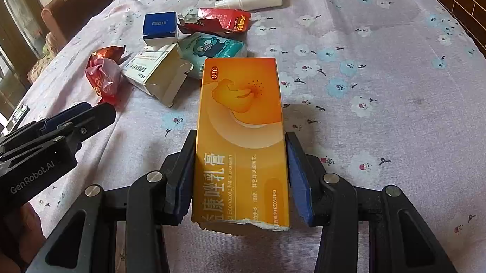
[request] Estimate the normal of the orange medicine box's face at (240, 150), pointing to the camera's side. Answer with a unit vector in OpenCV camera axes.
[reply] [0.03, -0.38, -0.92]
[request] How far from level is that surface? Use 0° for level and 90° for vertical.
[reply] 17°
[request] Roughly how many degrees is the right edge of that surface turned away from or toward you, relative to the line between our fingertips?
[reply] away by 1°
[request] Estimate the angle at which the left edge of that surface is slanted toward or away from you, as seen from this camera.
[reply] toward by 1°
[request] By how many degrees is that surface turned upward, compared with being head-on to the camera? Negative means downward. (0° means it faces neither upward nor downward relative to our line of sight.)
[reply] 18
